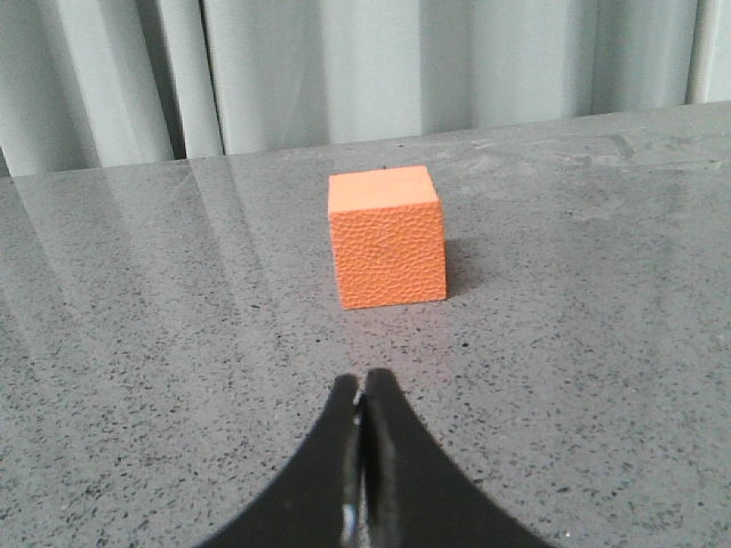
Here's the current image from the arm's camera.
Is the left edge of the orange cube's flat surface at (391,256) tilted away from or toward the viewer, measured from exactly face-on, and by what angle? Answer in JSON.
{"direction": "toward", "degrees": 4}
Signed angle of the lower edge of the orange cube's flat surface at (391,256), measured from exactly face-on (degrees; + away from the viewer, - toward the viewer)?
27
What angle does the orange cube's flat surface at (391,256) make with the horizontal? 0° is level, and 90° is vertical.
89 deg.
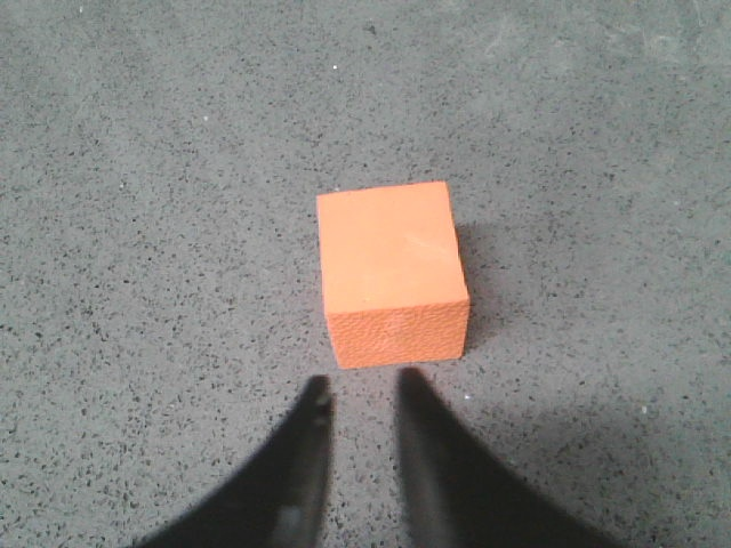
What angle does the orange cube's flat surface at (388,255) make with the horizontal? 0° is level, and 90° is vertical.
0 deg.
